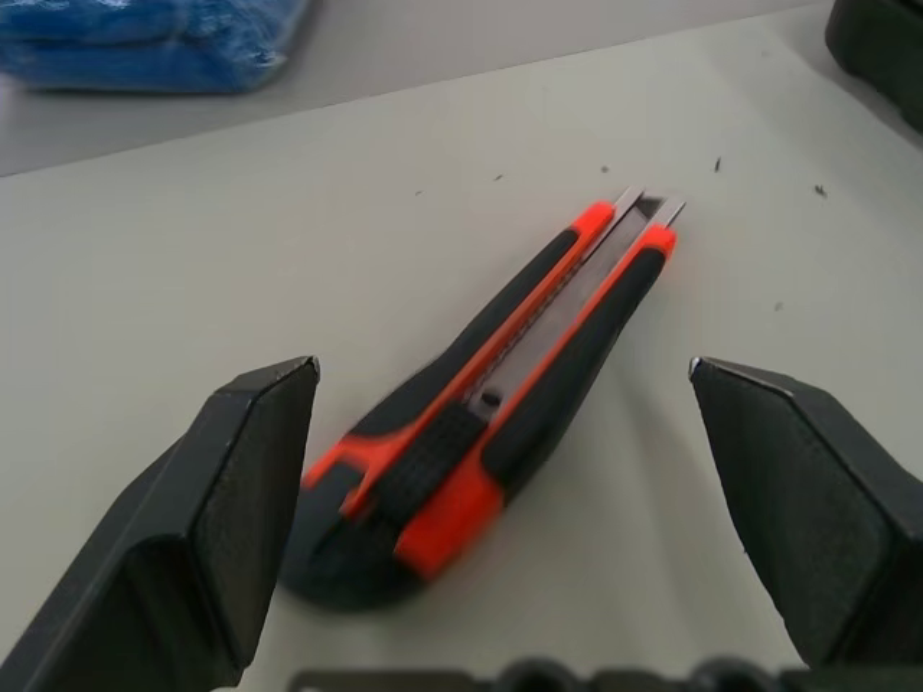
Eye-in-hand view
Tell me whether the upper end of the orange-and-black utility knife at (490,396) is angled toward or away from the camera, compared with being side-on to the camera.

away from the camera

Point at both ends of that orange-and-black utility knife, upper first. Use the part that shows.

(664,190) and (310,608)

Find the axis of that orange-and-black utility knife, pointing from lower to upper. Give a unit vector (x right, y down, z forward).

[0.60, -0.64, 0.48]

